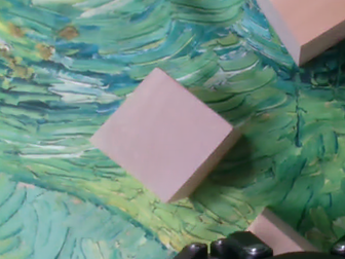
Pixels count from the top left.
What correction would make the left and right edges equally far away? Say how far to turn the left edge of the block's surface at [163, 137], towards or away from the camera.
turn it towards the camera by 15°
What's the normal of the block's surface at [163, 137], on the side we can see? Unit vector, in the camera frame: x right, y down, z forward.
[-0.23, -0.08, -0.97]
